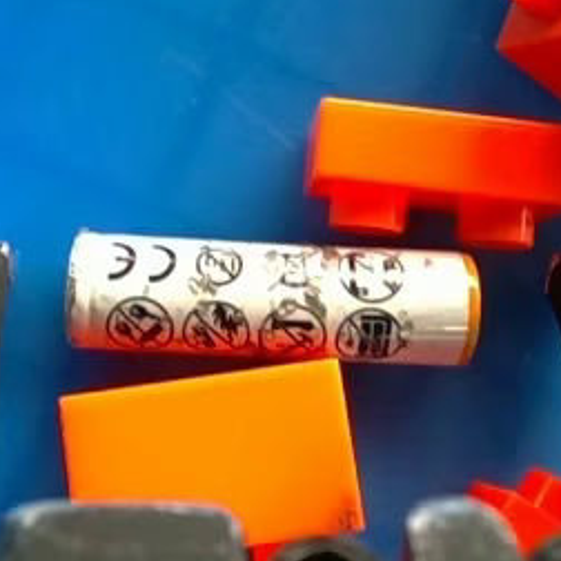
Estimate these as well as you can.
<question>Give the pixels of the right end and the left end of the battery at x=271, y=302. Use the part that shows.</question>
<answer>x=480, y=311 and x=68, y=293</answer>
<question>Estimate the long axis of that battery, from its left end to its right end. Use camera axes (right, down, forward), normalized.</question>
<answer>[0.99, 0.05, 0.11]</answer>
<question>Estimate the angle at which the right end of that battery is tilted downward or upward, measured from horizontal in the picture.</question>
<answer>3 degrees down.</answer>
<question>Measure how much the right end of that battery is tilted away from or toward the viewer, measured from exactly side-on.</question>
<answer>6 degrees away.</answer>
